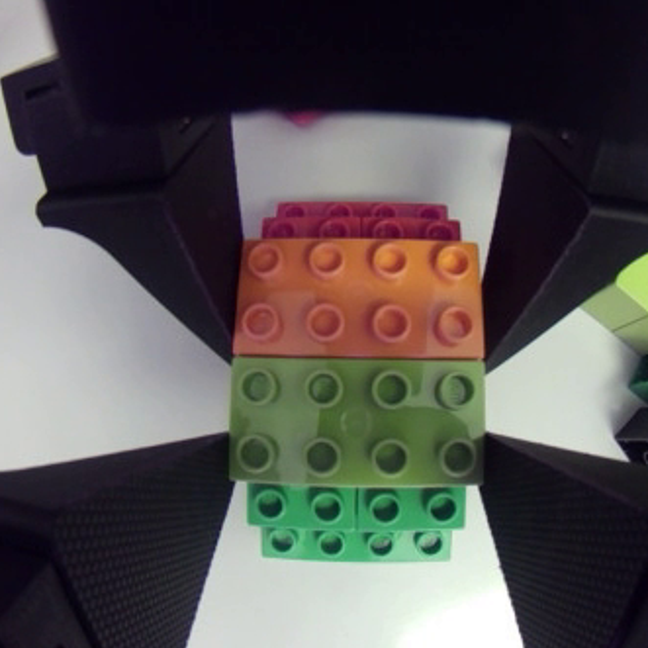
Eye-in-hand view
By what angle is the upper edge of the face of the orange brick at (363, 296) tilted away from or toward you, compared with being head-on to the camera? away from me by 16°
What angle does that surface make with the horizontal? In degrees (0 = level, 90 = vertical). 1°
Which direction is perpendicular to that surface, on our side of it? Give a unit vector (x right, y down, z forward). [-0.08, -0.21, -0.98]
